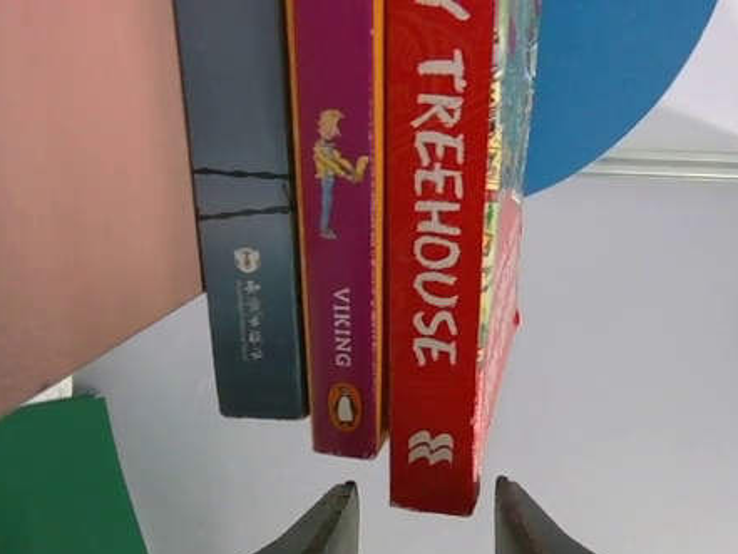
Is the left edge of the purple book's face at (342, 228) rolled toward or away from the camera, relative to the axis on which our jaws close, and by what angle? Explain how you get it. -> Normal (right, down, forward): (-0.19, 0.24, -0.95)
Line between the fingertips: (1.00, -0.01, -0.10)
Result: Away by 6°.
